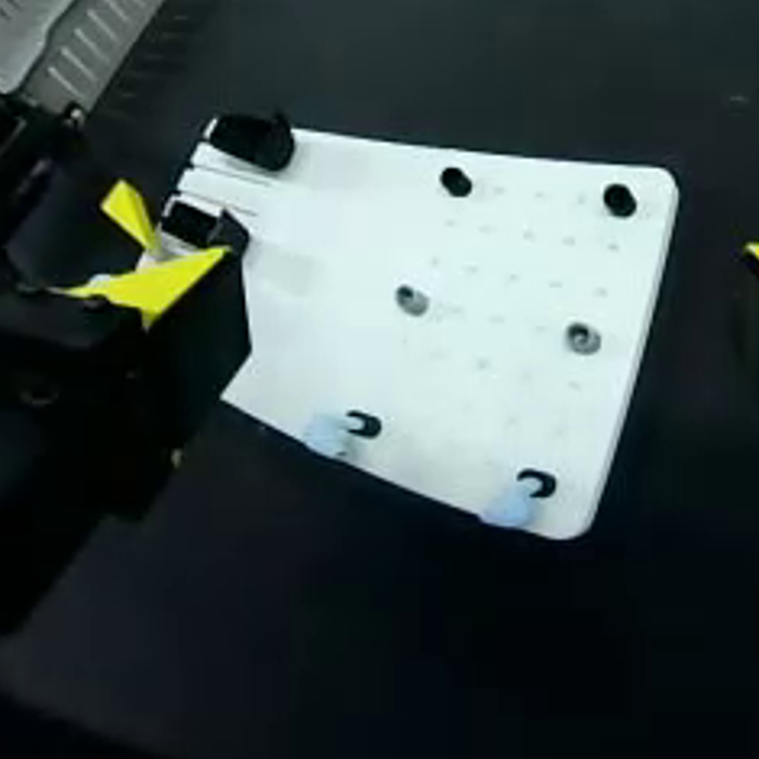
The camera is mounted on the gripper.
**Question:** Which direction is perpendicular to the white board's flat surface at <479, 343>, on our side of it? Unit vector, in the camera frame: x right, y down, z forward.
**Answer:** x=-0.51, y=-0.22, z=-0.83

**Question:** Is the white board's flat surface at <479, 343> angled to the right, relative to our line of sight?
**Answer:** Nope

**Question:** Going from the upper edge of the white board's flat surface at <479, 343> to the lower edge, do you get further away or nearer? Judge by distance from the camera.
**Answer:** Nearer

